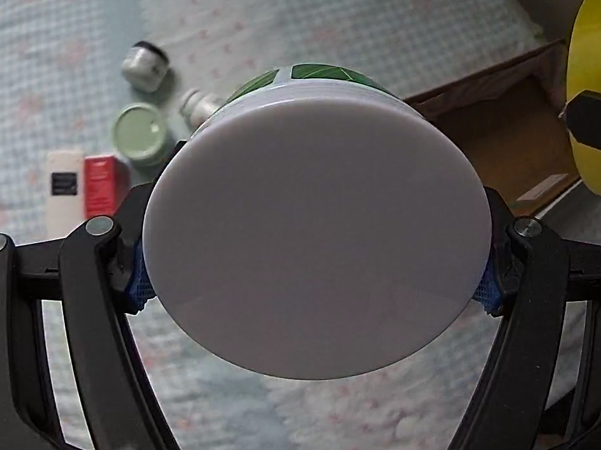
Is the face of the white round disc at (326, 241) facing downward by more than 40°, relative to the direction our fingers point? nope
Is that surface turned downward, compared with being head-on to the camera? yep
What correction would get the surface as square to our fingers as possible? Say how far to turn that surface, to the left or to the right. turn it to the left by 3°
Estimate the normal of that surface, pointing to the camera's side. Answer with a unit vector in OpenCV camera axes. [0.02, 0.39, -0.92]
